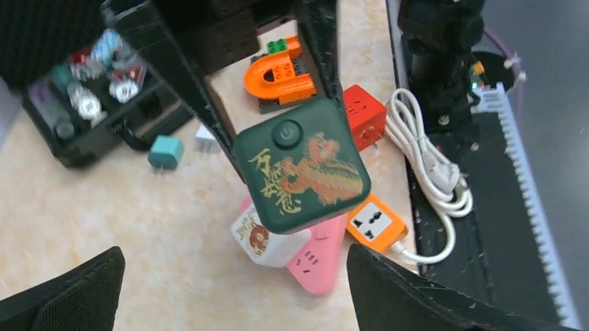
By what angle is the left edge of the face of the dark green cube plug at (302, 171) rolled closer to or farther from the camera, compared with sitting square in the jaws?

farther by 12°

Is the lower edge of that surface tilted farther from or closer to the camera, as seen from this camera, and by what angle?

closer by 10°

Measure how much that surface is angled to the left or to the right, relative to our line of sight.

left by 3°

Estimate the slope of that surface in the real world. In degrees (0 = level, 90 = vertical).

24°

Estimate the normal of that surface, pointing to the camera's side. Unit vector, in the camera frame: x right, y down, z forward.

(-0.06, -0.19, -0.98)

